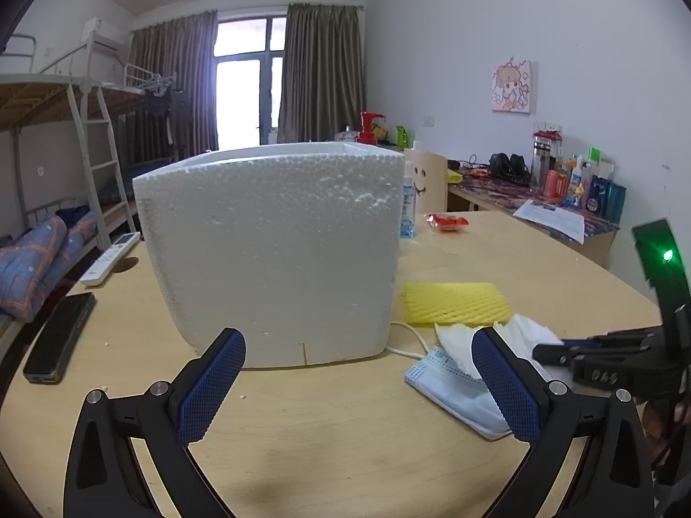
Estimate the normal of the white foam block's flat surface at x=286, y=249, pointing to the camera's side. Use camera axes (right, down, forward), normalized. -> (0.17, 0.45, -0.88)
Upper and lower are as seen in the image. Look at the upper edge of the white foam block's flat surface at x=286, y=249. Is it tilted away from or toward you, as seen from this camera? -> Toward me
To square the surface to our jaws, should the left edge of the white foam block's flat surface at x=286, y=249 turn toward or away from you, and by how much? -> Turn it 12 degrees away from me
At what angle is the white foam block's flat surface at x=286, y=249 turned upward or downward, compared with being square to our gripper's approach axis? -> 10 degrees downward
